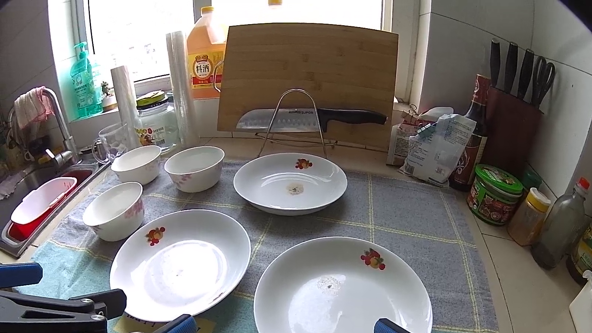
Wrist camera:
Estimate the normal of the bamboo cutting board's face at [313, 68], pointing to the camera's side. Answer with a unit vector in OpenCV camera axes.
x=-0.19, y=0.07, z=-0.98

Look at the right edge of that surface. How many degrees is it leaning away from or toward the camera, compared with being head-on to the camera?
toward by 7 deg

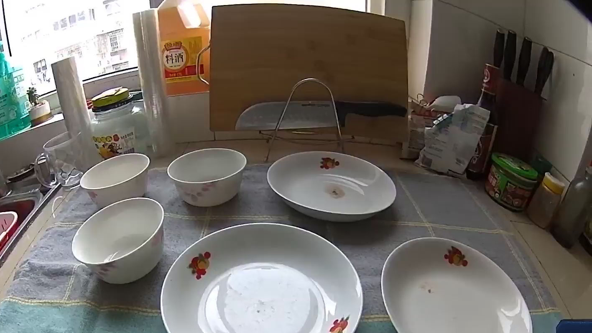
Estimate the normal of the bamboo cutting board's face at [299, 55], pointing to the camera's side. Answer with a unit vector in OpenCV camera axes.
x=0.07, y=0.06, z=-1.00

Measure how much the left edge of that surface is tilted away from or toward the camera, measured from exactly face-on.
toward by 5 deg

